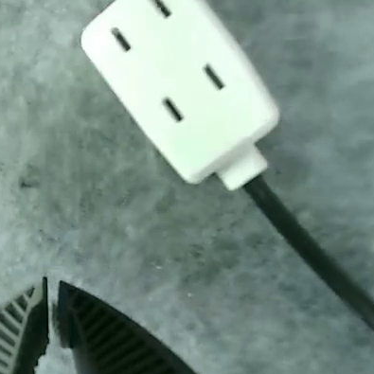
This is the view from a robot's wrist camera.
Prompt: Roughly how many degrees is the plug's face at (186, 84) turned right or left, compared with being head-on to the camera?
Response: Left by 1°

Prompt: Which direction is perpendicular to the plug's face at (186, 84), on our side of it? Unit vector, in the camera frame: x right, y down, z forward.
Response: [-0.01, 0.08, -1.00]

